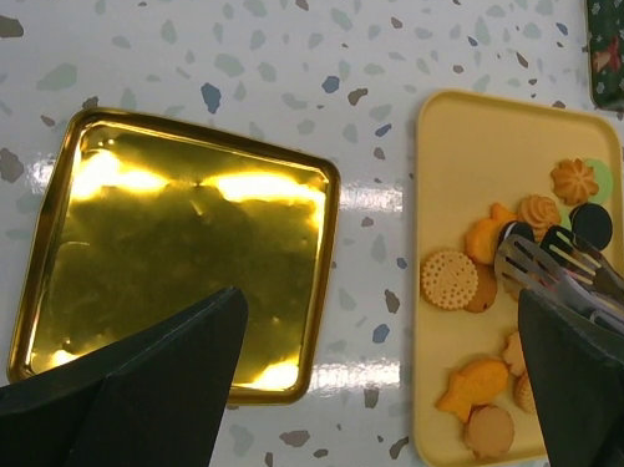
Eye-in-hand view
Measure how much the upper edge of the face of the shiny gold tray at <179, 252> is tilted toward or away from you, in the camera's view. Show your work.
Normal (right, down, forward): (0.21, -0.06, -0.98)
Result: 1 degree away
